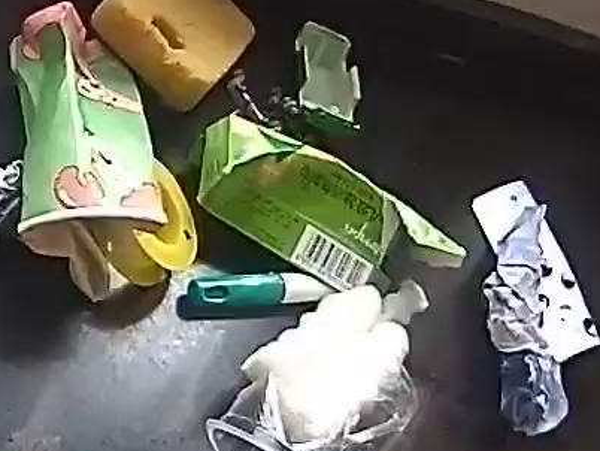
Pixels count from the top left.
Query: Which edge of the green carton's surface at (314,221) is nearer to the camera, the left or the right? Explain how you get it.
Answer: Normal (right, down, forward): x=0.31, y=0.12, z=-0.94
Result: Left
